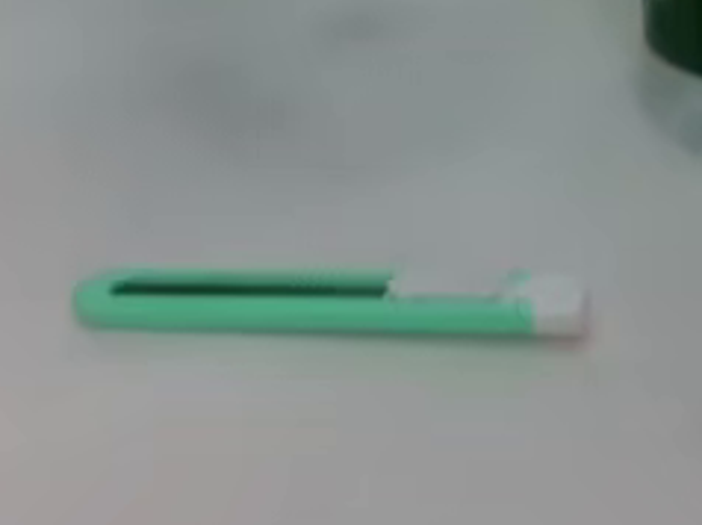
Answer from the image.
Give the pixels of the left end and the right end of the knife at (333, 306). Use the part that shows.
(72, 296) and (585, 317)
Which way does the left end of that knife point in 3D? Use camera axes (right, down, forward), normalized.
[-0.95, -0.05, 0.32]
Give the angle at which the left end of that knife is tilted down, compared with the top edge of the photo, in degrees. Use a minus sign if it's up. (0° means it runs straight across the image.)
-2
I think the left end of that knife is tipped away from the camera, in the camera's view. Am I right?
Yes
